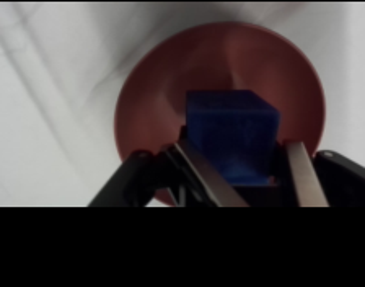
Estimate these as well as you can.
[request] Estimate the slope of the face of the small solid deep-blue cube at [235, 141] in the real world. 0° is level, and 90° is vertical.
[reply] 8 deg
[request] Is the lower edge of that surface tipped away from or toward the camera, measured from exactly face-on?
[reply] away from the camera
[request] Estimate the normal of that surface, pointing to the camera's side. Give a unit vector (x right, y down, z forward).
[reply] (-0.04, 0.39, -0.92)
